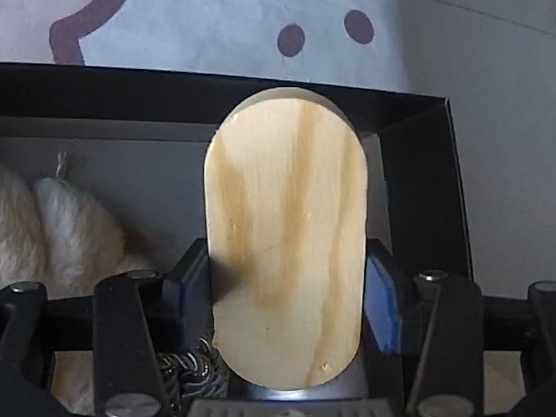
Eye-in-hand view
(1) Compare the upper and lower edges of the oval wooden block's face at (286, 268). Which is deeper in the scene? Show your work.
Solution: Normal (right, down, forward): (-0.01, 0.21, -0.98)
Result: the lower edge
